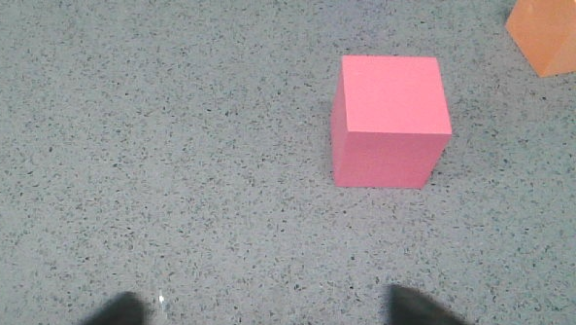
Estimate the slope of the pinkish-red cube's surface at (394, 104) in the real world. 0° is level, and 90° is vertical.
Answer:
1°
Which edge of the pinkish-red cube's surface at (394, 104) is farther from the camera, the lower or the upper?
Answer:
The upper edge
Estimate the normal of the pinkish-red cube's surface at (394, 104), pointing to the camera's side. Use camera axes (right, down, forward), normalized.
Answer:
(0.04, -0.56, -0.83)
